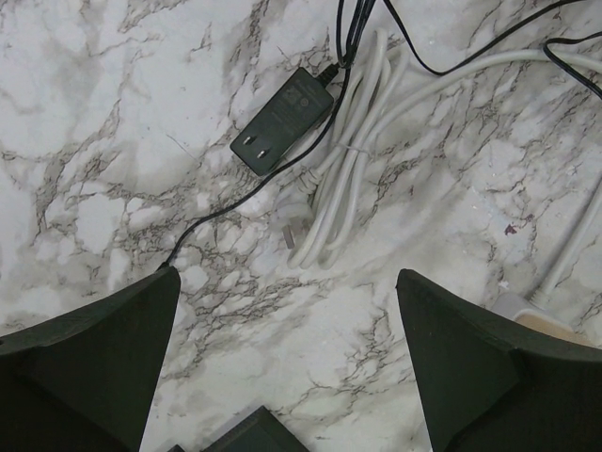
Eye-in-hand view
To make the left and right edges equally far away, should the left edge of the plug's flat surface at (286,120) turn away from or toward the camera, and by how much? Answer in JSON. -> {"turn": "toward", "degrees": 5}
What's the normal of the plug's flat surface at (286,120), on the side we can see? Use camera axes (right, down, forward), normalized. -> [-0.04, 0.20, -0.98]
